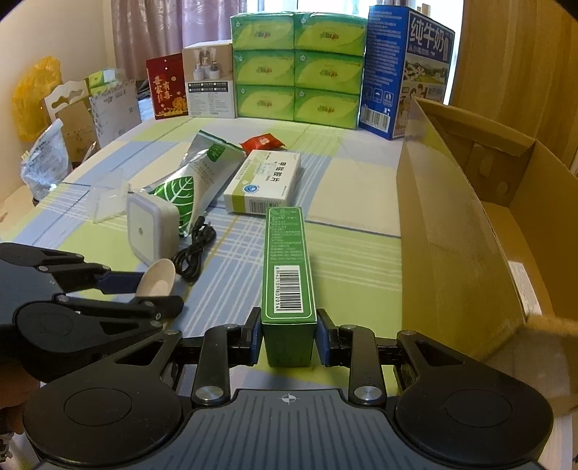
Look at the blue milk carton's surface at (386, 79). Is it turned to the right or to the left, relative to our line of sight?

left

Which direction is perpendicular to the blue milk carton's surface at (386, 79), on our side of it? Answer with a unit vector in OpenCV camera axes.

x=-0.80, y=0.39, z=-0.45

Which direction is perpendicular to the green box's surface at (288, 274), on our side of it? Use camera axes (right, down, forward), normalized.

x=-0.03, y=-0.78, z=-0.63

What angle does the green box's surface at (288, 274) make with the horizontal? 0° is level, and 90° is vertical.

5°

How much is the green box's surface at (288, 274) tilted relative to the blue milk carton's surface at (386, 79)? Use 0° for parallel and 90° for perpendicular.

90°

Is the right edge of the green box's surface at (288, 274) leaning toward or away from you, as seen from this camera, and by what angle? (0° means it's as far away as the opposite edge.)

3° toward

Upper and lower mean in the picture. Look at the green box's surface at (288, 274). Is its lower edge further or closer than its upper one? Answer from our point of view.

closer

